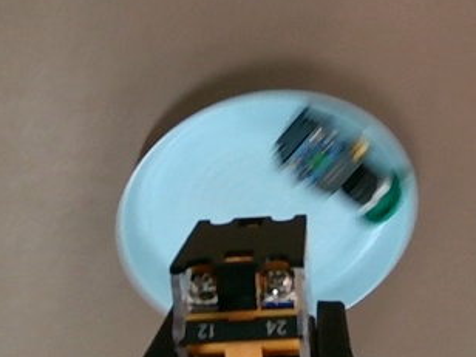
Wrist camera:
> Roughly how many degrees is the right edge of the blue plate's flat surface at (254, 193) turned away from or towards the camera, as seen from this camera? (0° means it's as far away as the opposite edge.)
away from the camera by 6 degrees
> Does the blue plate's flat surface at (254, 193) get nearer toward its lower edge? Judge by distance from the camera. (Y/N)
N
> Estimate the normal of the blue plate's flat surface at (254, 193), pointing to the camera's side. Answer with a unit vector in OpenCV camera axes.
x=0.06, y=0.55, z=-0.83
